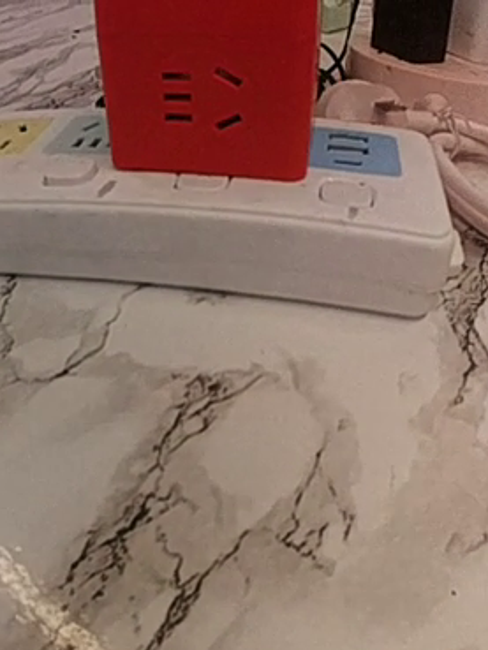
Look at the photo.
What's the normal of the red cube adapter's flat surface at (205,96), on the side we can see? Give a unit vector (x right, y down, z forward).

x=-0.15, y=0.79, z=-0.60

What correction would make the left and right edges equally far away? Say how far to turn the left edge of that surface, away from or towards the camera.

turn it 12° towards the camera

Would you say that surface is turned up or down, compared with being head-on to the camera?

down

